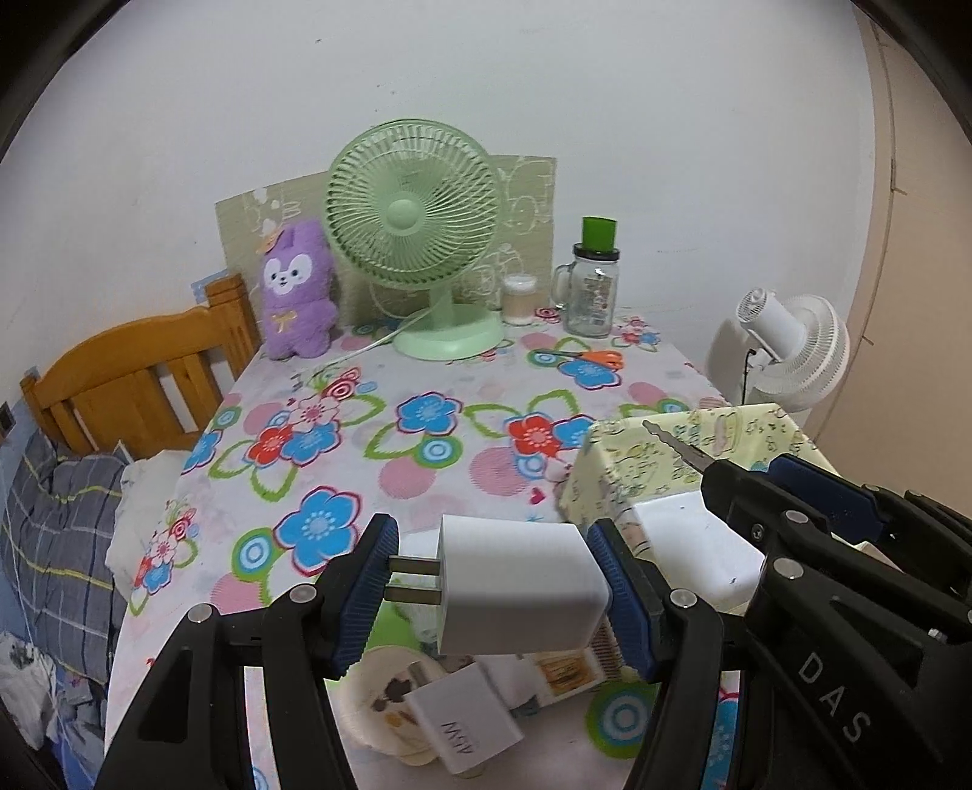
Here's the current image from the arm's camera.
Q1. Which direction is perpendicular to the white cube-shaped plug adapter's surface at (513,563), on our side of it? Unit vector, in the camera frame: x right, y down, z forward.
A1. x=0.13, y=-0.91, z=-0.40

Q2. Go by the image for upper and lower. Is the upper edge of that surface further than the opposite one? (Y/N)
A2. Y

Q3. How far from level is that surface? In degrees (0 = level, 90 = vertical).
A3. 14 degrees

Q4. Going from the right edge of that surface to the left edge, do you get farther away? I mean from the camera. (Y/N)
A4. N

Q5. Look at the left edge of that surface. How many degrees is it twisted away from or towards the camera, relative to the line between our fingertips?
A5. 7 degrees towards

